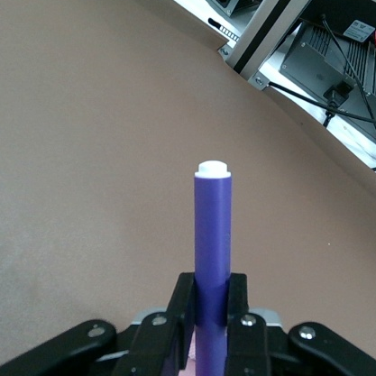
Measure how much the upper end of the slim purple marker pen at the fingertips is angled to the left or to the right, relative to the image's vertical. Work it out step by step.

Ends: upper (214, 160); lower (211, 375)
Result: 1° right

